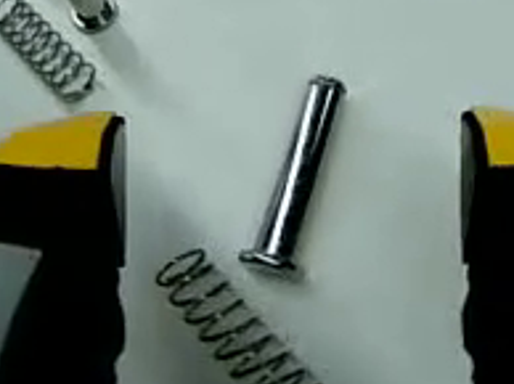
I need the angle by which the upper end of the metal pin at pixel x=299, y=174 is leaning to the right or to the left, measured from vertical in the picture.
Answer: 18 degrees right.
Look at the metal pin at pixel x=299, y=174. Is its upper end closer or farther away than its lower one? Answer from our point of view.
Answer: Farther away.
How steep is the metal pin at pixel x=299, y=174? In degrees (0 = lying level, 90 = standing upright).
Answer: 2 degrees.
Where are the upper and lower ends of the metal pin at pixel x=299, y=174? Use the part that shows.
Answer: x=329, y=77 and x=266, y=270
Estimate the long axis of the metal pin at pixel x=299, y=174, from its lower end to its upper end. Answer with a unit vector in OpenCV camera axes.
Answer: [0.32, -0.92, 0.25]
